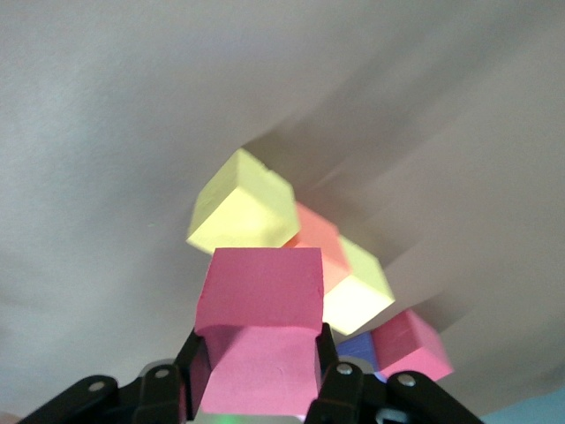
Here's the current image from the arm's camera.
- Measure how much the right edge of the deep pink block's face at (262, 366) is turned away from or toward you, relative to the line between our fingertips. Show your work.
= Normal (right, down, forward): (-0.03, 0.43, -0.90)
Line between the fingertips: (1.00, -0.01, 0.00)
Result: toward me by 2°
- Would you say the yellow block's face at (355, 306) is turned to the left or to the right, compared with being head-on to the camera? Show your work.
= Normal (right, down, forward): (0.07, 0.59, -0.80)
Result: to the right
